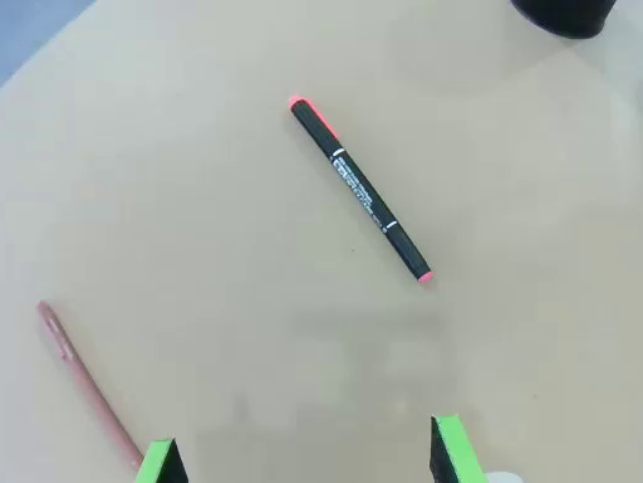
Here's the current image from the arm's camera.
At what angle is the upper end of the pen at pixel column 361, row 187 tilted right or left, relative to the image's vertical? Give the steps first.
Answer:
Ends: upper column 292, row 97; lower column 427, row 280
Result: 36° left
